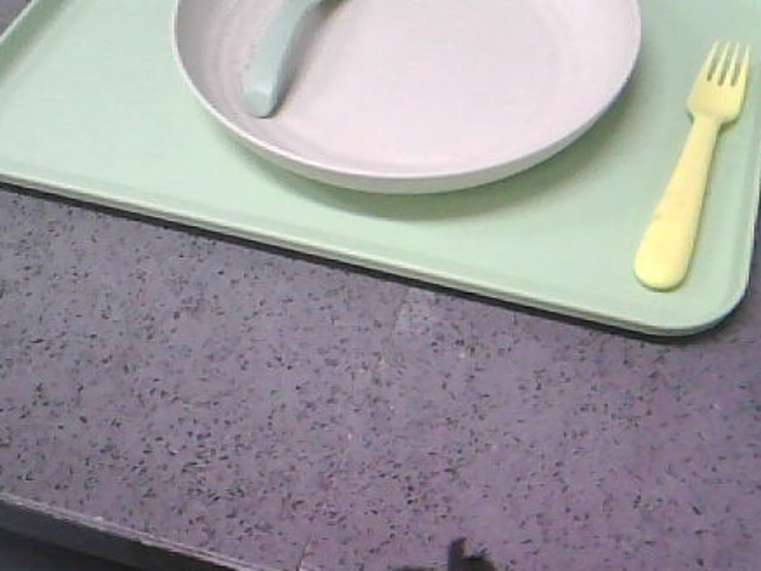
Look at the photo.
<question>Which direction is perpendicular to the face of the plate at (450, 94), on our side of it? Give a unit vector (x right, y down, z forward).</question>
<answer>(-0.04, -0.62, -0.78)</answer>
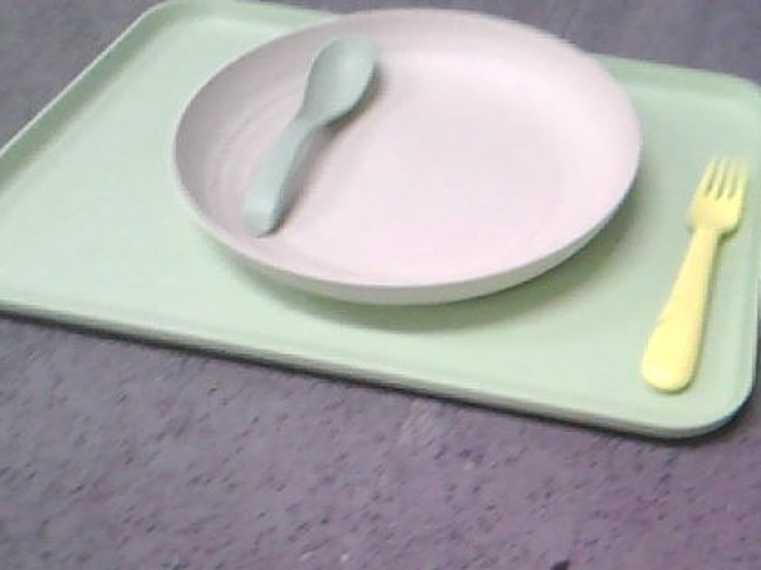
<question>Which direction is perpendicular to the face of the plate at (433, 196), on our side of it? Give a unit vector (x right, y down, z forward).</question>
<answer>(-0.07, -0.74, -0.67)</answer>
